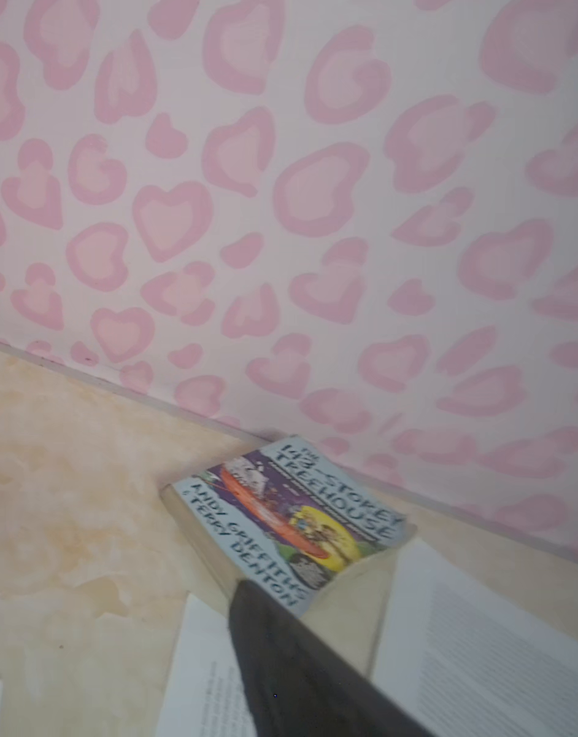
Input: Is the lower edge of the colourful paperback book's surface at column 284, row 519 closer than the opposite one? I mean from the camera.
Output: Yes.
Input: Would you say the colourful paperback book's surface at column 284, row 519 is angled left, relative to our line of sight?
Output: No.
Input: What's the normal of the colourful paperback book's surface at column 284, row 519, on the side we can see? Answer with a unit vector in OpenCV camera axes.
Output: x=0.42, y=-0.80, z=-0.43
